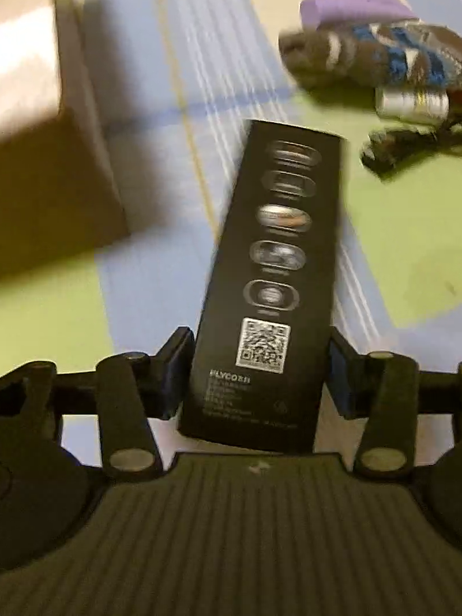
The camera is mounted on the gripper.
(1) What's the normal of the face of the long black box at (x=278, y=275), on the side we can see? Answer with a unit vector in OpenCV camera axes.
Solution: [0.00, -0.28, -0.96]
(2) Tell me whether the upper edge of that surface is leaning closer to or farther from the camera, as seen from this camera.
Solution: farther
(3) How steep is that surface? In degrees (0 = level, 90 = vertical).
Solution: 3°
